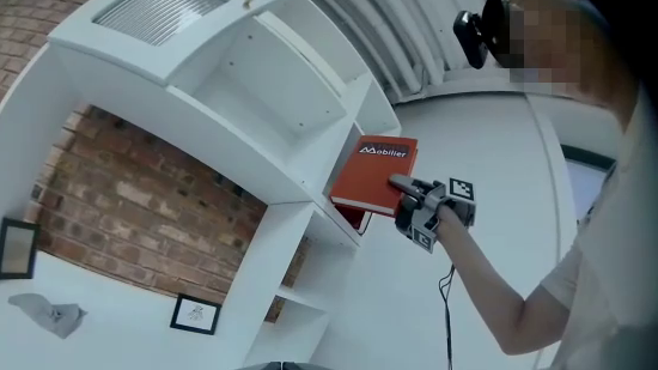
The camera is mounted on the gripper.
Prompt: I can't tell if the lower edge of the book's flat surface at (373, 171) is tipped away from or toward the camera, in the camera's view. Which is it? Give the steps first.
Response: Normal (right, down, forward): (-0.35, -0.65, -0.67)
Result: Toward the camera

